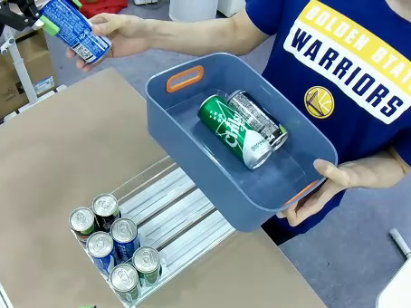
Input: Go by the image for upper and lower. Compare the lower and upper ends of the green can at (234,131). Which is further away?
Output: Upper.
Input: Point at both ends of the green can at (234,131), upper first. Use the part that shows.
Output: (205,100) and (262,163)
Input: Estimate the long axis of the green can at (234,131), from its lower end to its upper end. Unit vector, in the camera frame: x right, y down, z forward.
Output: x=-0.62, y=-0.72, z=0.31
